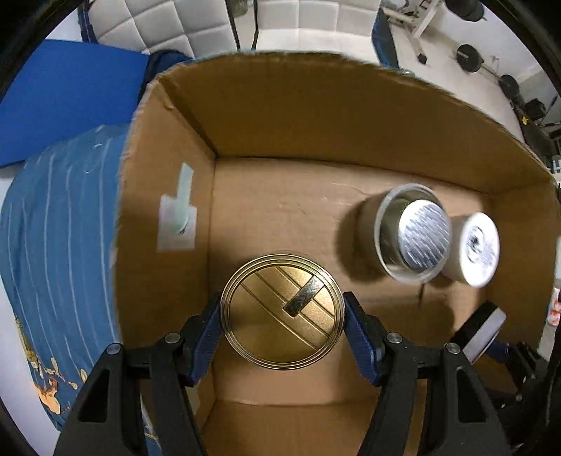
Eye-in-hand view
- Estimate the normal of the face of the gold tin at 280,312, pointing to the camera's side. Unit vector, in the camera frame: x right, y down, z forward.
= (0.02, -0.18, -0.98)
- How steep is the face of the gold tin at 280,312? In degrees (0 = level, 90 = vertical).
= 10 degrees.
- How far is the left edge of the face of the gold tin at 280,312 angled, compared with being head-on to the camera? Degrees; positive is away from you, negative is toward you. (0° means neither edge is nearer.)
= -1
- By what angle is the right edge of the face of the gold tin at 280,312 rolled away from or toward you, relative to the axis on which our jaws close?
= 0 degrees.
